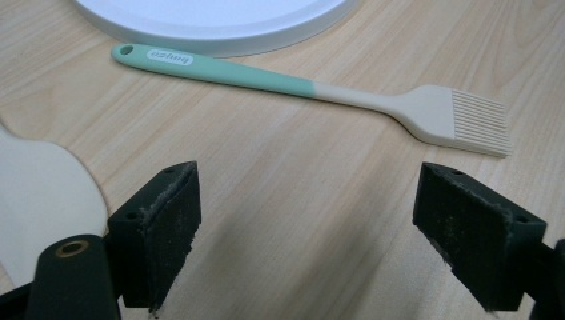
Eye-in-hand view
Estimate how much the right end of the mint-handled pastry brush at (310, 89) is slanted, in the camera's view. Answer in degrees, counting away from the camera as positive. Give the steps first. Ends: right (519, 131); left (112, 50)
Axis, left to right (right, down, forward): [0.98, 0.21, -0.06]
Result: -2
